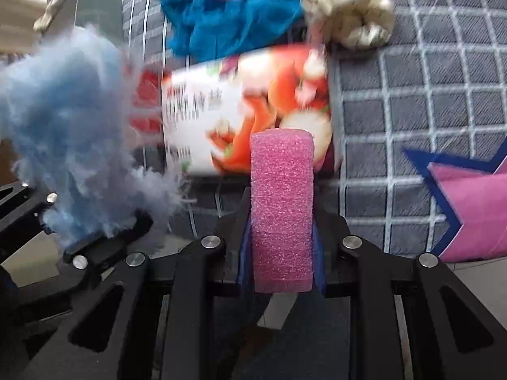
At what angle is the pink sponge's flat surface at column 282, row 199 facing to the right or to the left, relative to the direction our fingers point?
left by 5°
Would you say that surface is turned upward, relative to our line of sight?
no
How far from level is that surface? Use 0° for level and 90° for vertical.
15°
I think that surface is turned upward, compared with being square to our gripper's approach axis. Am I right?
yes
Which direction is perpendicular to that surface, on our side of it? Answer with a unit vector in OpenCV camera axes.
[-0.19, 0.20, -0.96]
